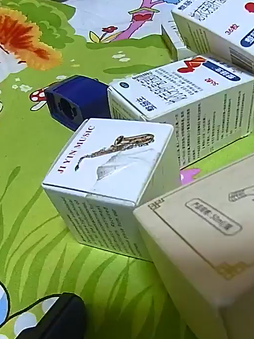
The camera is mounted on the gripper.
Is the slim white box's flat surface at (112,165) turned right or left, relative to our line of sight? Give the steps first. Normal (right, down, forward): x=-0.28, y=-0.64, z=-0.72
Result: left
